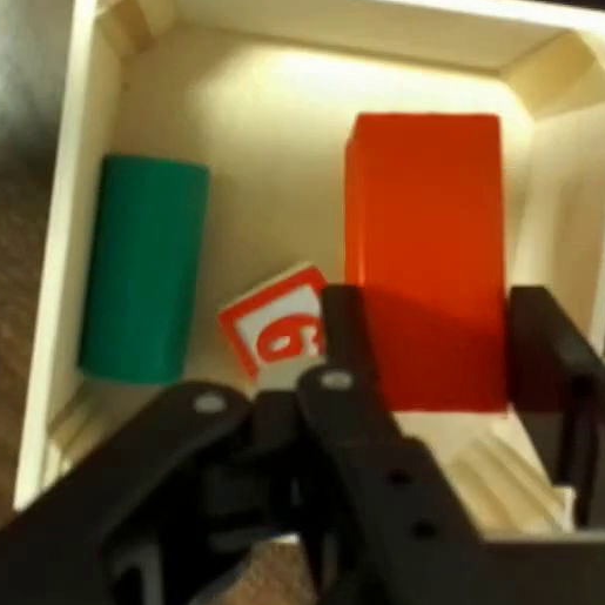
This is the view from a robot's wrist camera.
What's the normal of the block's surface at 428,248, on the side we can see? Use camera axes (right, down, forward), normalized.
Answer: [0.00, 0.01, -1.00]
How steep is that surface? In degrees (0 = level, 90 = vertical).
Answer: 8°.
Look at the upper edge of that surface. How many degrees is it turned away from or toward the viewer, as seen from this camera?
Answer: Away from the viewer by 3°.
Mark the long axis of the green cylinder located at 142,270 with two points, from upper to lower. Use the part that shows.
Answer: 151,158 and 133,383
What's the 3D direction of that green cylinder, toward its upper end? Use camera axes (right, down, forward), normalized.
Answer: [0.09, -0.99, -0.12]
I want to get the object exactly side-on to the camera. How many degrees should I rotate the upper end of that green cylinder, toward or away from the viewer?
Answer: Turn it away from the viewer by 6°.
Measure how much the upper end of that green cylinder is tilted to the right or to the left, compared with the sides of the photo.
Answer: To the right by 5°.
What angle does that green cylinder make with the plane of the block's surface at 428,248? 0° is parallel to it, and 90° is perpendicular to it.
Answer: 6°.
